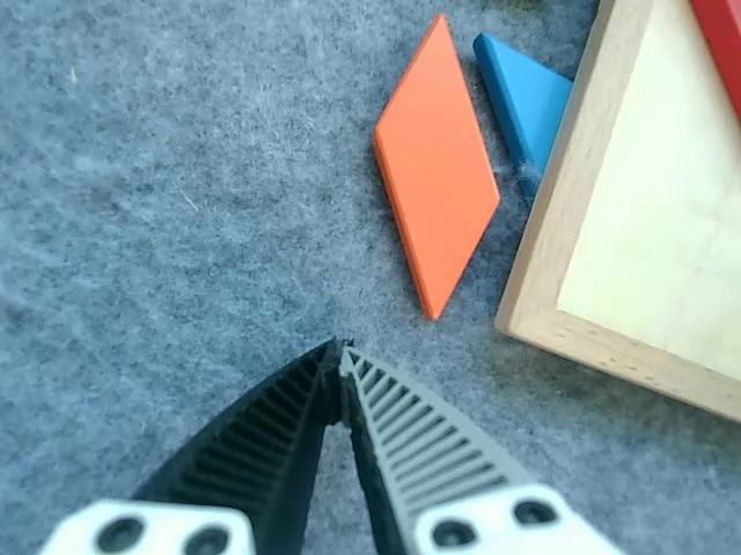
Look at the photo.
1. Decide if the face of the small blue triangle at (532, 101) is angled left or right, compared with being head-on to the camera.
right
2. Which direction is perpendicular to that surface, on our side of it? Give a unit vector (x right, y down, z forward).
(0.18, -0.02, -0.98)
